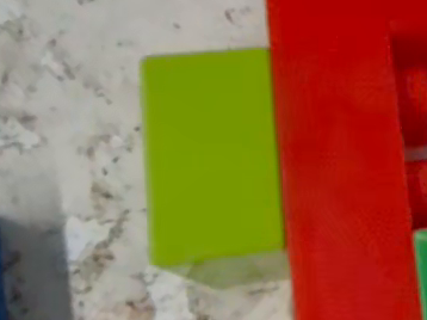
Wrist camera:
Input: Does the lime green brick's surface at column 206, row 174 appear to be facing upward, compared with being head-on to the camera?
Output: yes
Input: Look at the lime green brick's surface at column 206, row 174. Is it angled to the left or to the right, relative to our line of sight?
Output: to the left
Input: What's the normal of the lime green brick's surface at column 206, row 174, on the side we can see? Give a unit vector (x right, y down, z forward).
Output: x=-0.27, y=-0.22, z=-0.94
